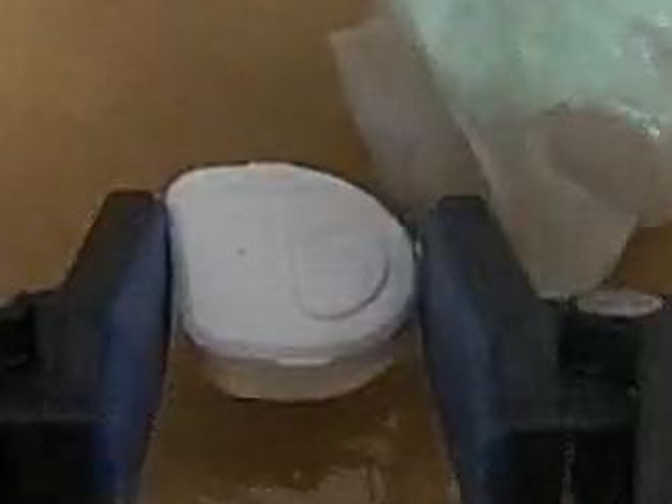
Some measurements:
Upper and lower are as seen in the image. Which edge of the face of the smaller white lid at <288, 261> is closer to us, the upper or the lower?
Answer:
lower
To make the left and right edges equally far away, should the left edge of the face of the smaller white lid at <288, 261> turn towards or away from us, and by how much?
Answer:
turn it away from us by 1°
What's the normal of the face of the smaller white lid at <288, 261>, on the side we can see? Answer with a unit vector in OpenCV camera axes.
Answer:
x=0.03, y=-0.67, z=-0.74
